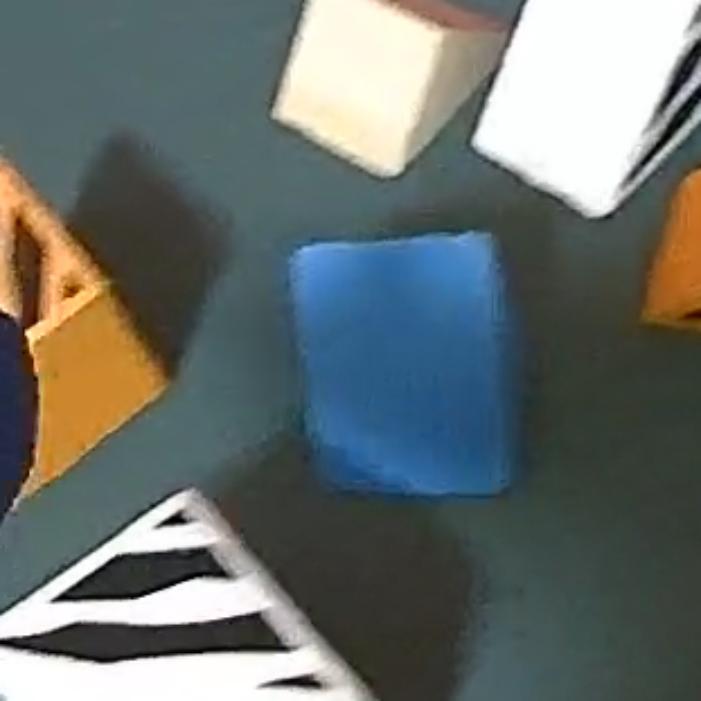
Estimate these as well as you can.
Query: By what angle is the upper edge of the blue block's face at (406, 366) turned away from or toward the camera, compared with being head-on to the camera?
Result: Toward the camera by 13°.
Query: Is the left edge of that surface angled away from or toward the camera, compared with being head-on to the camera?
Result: Away from the camera.
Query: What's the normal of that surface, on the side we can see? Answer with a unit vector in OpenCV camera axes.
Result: [-0.29, 0.20, -0.94]
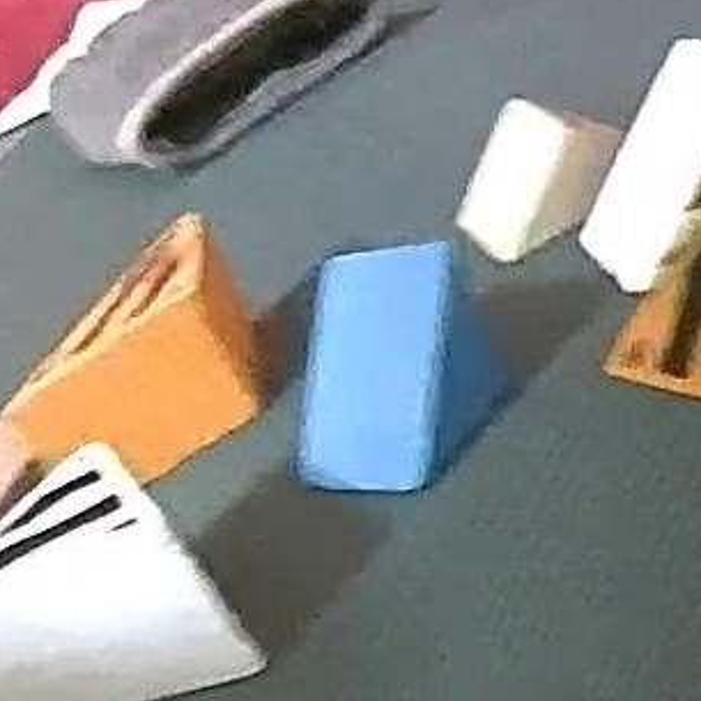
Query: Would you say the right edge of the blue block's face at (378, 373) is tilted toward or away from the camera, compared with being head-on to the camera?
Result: Toward the camera.
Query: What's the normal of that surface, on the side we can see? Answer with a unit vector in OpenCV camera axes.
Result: [-0.71, -0.17, -0.69]
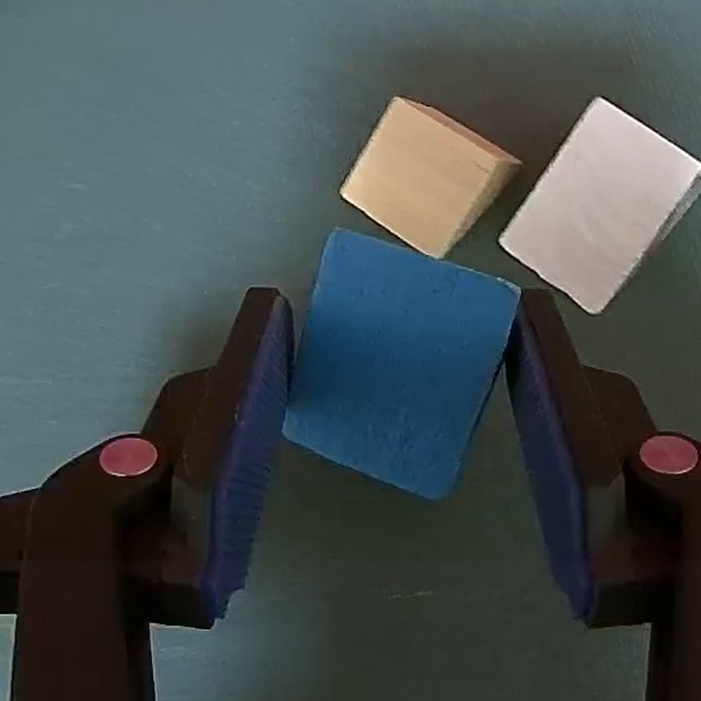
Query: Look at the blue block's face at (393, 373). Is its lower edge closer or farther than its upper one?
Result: Farther.
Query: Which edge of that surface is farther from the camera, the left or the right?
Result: The left edge.
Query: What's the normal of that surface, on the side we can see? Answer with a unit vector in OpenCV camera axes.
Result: [-0.36, 0.32, -0.88]
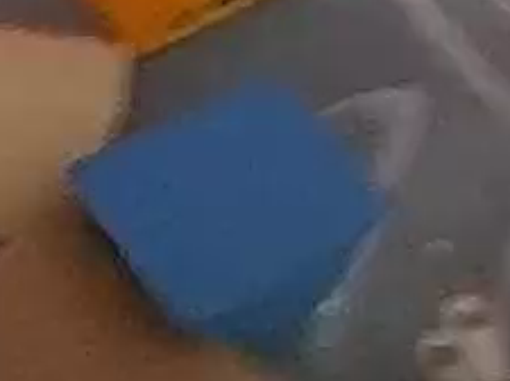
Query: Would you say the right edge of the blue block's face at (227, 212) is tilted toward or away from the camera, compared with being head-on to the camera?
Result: Away from the camera.
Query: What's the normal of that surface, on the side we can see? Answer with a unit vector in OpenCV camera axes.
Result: [0.23, -0.50, -0.84]
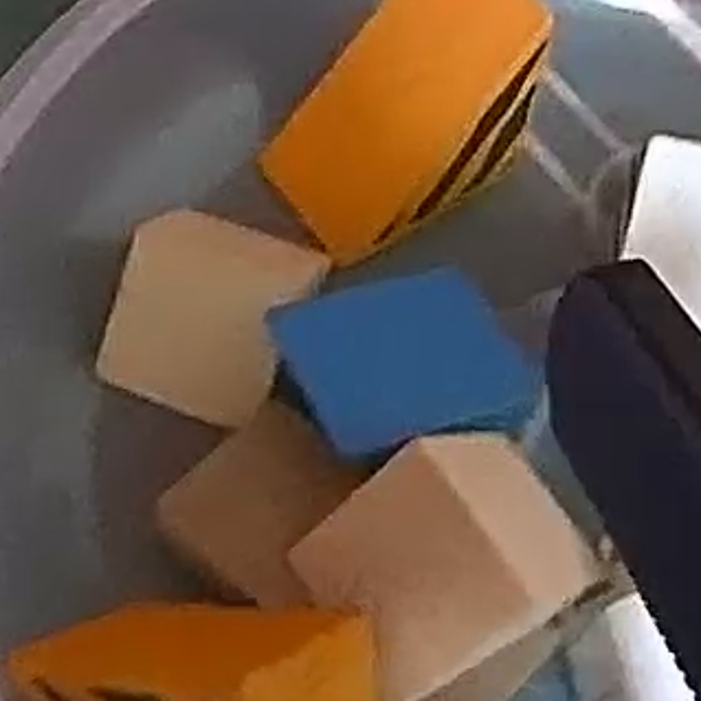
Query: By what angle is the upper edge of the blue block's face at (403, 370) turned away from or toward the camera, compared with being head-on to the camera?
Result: Away from the camera by 31°.
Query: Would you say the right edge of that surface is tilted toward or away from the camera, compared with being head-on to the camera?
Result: Away from the camera.
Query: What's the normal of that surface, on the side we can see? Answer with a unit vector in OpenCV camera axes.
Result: [0.18, -0.52, -0.84]
